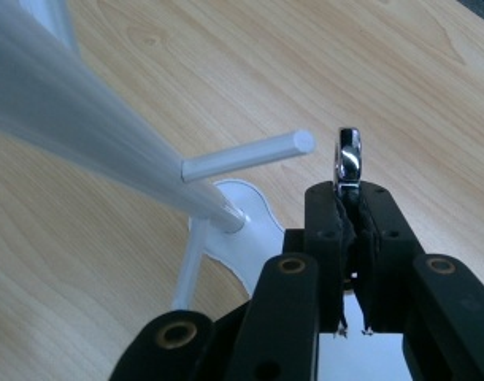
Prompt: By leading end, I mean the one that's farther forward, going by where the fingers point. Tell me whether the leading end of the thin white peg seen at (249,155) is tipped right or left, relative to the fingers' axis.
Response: Left

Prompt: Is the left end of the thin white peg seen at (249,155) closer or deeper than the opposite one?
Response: Deeper

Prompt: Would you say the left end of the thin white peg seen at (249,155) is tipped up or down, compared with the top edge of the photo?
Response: Down

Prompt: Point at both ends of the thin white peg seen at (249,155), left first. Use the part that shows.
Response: (180,172) and (314,139)

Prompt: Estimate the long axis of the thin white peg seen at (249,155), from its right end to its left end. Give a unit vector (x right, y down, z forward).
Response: x=-0.74, y=0.14, z=0.66

